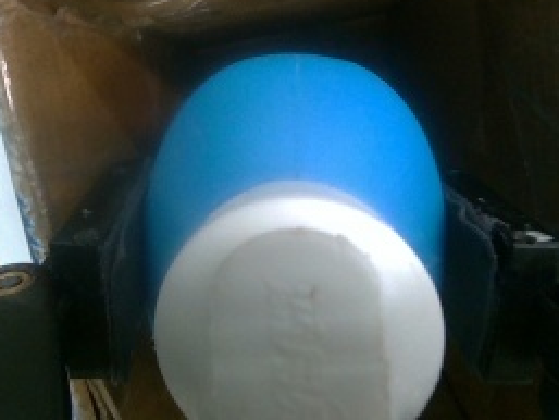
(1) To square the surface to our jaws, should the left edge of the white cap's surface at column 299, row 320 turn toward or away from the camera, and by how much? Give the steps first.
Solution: Normal (right, down, forward): x=-0.02, y=0.04, z=-1.00
Line between the fingertips: x=1.00, y=0.00, z=0.09
Result: turn it toward the camera by 6°
